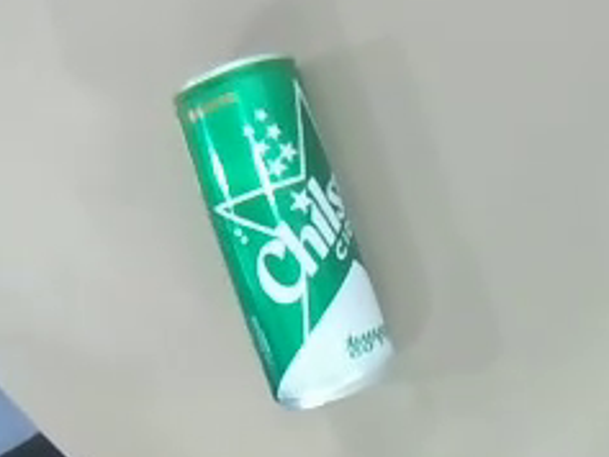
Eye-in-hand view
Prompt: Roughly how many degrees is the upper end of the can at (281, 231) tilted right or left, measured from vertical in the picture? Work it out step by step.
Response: Ends: upper (232, 62); lower (335, 399)
Result: left by 17 degrees

